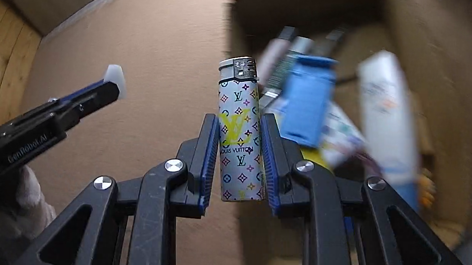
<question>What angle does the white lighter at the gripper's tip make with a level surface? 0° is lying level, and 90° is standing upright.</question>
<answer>4°</answer>
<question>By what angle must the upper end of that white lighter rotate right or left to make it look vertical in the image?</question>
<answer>turn it right by 2°</answer>
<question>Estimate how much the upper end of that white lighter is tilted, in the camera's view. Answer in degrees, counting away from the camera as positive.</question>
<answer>9</answer>
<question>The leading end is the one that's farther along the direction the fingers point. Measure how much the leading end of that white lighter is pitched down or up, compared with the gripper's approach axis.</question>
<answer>up by 50°</answer>
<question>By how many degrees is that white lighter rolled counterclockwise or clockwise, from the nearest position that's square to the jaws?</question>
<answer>counterclockwise by 3°</answer>
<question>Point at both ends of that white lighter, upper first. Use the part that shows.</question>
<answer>(238, 57) and (243, 201)</answer>
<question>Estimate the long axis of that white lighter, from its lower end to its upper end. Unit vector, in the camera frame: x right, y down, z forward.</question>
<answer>x=-0.03, y=-0.99, z=0.14</answer>
